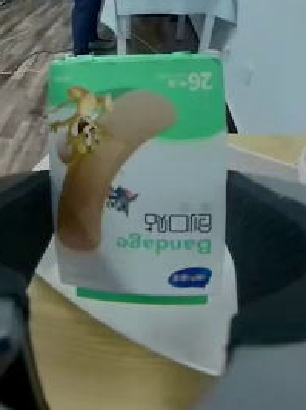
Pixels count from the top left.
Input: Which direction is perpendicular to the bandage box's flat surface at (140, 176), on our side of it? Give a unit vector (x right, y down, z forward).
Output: [0.01, 0.41, -0.91]
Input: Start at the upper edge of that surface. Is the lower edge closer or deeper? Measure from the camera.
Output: deeper
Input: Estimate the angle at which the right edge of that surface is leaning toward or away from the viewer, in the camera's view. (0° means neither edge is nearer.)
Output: 3° toward the viewer
